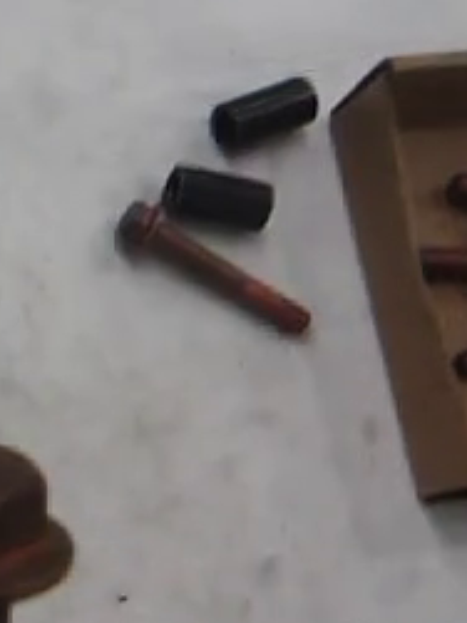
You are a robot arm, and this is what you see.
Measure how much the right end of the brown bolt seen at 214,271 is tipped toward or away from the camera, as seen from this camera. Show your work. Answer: Ends: right 309,327; left 121,216
Axis, left to right (right, down, forward): (0.81, 0.50, 0.30)
Result: away from the camera by 16 degrees
